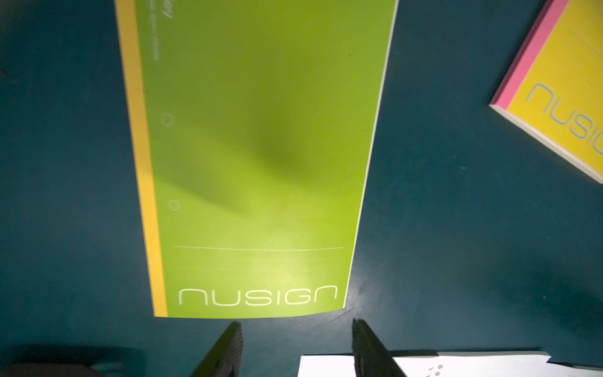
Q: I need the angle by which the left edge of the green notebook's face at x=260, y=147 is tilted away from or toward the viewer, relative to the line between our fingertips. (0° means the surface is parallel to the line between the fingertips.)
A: toward the viewer by 8 degrees
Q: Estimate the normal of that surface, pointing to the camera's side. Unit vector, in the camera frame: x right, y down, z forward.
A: [0.16, 0.27, -0.95]
